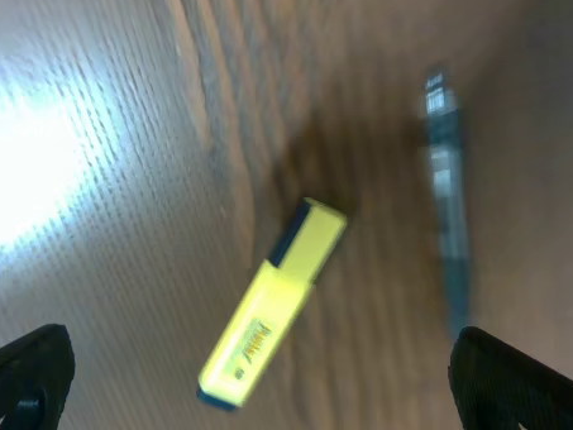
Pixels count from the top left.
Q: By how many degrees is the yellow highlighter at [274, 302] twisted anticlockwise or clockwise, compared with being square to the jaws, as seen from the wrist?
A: clockwise by 26°
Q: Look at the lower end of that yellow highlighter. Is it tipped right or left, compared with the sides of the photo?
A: left
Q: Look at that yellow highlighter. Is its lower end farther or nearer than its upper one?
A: farther
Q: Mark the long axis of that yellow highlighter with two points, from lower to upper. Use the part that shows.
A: [215, 407] and [327, 205]
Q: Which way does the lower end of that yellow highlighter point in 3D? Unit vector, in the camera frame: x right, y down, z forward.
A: x=-0.45, y=0.86, z=0.25
